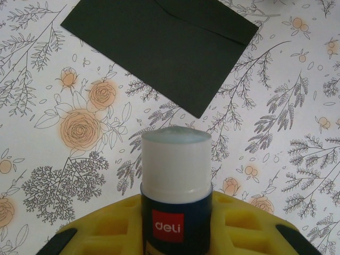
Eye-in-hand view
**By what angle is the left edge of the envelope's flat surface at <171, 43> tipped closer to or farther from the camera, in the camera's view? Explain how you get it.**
Normal (right, down, forward): x=0.05, y=-0.10, z=-0.99
Result: Closer by 4 degrees.

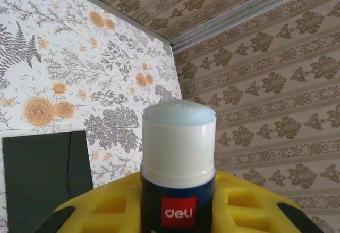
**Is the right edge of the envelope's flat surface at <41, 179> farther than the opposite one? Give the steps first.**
Normal (right, down, forward): x=0.81, y=-0.24, z=-0.53
Result: Yes.

